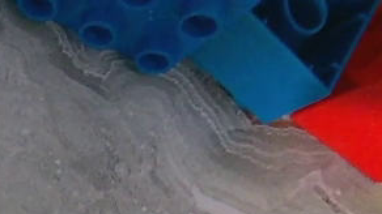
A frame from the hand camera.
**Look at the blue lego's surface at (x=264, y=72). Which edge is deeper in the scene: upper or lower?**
The lower edge

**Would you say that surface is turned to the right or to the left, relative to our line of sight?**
To the left

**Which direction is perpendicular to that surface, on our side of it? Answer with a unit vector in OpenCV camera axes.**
[-0.35, 0.69, -0.63]

